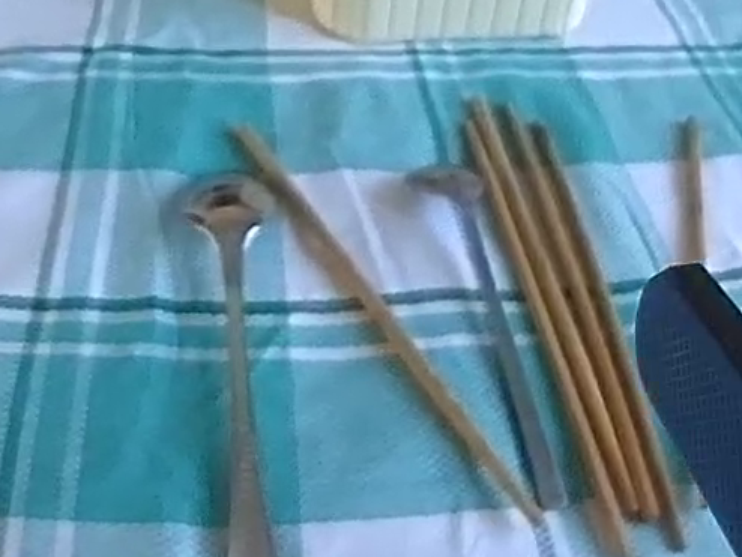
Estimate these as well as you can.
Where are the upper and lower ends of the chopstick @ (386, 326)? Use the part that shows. (236, 125) and (537, 522)
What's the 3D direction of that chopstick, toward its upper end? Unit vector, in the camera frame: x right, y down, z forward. (-0.51, -0.66, 0.55)
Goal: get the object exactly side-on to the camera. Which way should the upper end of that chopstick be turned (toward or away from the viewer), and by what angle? Turn it toward the viewer by 33°
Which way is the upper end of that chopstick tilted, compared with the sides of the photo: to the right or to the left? To the left
